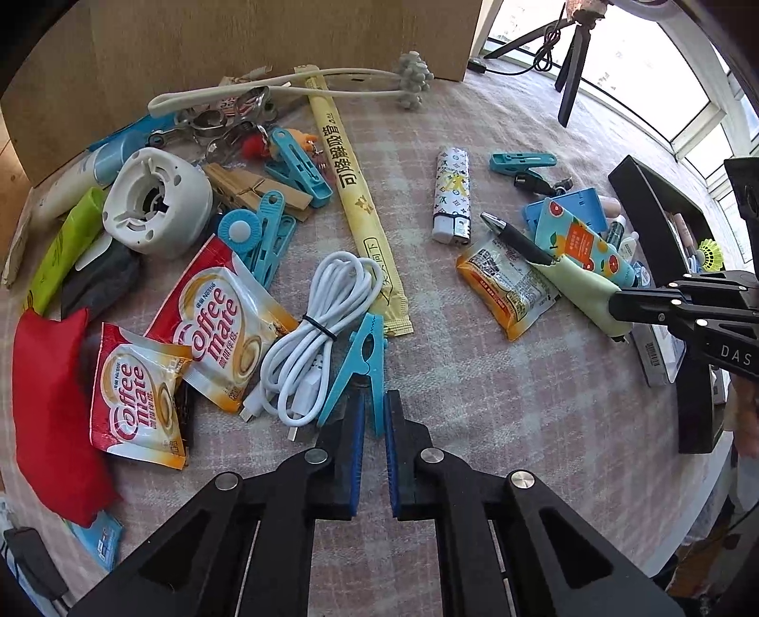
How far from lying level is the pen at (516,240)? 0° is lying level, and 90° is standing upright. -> 5°
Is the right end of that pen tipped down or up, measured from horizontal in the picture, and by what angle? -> 37° down
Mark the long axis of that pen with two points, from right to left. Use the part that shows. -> (550,267) and (480,214)
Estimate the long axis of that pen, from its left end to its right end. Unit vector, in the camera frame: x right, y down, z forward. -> [0.80, 0.58, -0.17]
